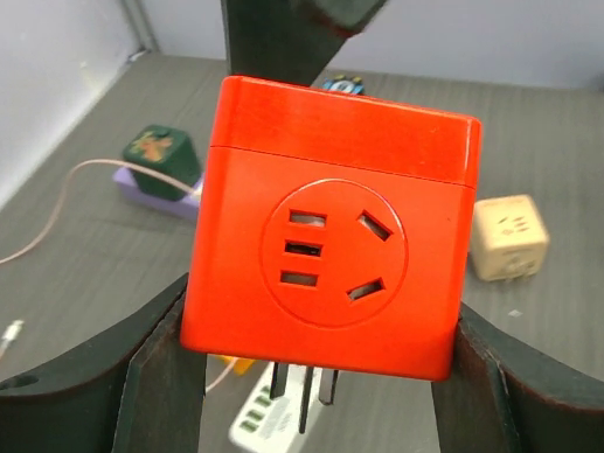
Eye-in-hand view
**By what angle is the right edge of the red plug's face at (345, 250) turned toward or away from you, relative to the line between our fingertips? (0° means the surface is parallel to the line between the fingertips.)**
away from me by 5°

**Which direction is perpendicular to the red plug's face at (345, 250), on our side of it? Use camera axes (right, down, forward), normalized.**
x=0.02, y=-0.02, z=-1.00

